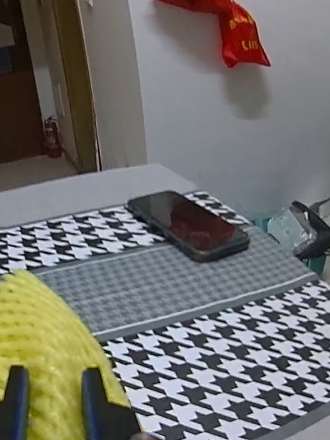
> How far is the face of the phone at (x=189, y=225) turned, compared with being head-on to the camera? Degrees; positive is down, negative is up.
-63
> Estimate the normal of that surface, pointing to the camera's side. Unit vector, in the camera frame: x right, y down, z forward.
[-0.01, -0.90, -0.45]
